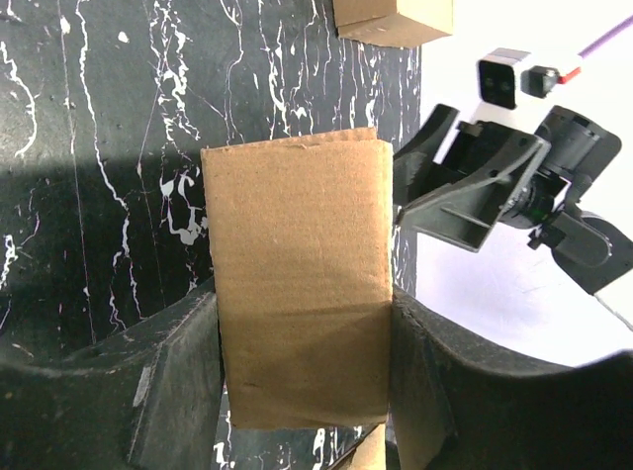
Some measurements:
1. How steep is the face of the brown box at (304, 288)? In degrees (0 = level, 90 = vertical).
61°
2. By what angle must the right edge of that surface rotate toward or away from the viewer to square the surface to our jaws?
0°
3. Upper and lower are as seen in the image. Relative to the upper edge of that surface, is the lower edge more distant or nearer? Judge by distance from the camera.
more distant
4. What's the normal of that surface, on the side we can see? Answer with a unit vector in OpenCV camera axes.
(0.01, 0.18, -0.98)
